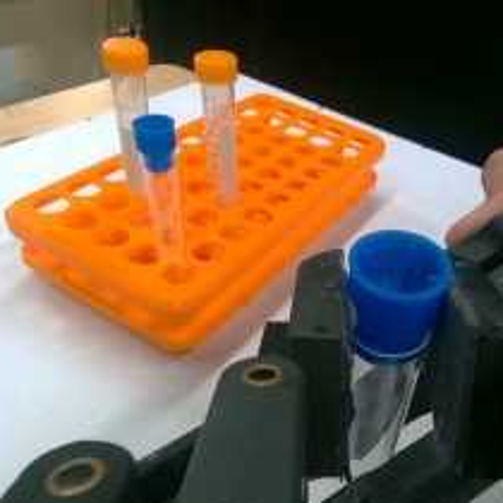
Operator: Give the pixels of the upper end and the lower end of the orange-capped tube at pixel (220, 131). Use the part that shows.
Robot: (215, 51) and (225, 205)
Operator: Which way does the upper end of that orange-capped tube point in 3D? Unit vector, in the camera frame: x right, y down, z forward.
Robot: x=-0.02, y=-0.79, z=-0.61
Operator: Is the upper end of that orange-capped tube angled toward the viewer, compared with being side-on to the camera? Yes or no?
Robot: yes
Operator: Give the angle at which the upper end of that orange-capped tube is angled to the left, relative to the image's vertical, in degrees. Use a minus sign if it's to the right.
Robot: 3
